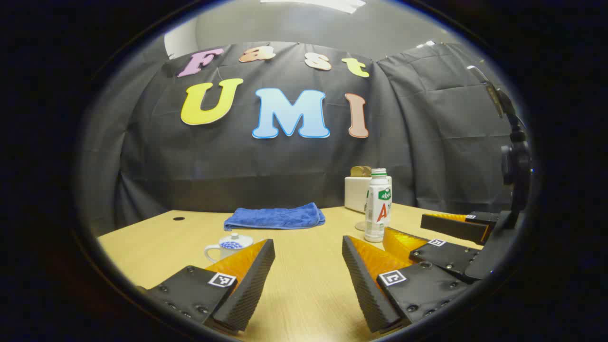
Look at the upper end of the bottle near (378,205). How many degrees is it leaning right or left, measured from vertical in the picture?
Right by 5°

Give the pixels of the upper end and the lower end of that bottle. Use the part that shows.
(380,168) and (372,242)

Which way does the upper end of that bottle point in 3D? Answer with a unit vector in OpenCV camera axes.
[0.04, -1.00, 0.08]

